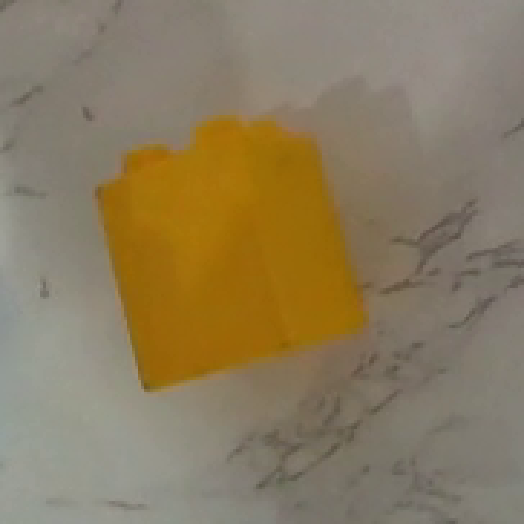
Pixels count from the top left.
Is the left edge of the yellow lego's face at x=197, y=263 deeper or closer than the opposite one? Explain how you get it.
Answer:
Normal (right, down, forward): x=-0.49, y=0.06, z=-0.87
Result: deeper
